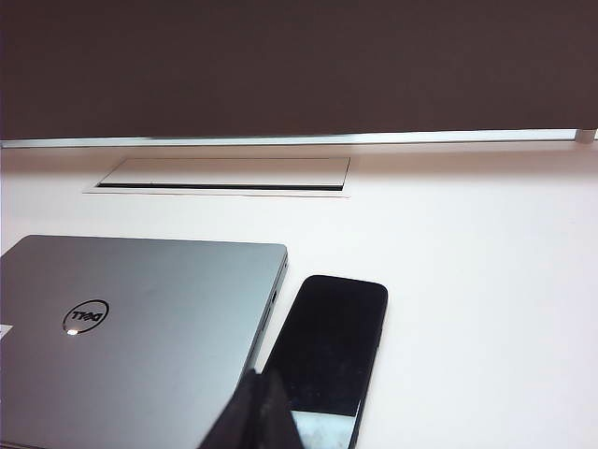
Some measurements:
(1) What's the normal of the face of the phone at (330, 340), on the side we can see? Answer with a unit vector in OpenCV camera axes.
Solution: (-0.11, -0.85, -0.52)
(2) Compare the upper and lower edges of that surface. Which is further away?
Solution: the upper edge
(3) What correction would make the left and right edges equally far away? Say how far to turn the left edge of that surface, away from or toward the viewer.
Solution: turn it 5 degrees toward the viewer
